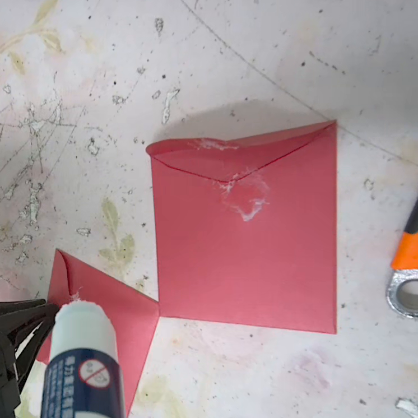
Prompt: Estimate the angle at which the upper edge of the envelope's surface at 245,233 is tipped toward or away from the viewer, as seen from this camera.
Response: Toward by 6 degrees.

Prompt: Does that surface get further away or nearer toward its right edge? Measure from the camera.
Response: Nearer.

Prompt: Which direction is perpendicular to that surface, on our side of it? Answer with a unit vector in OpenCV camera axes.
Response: [-0.31, 0.05, -0.95]

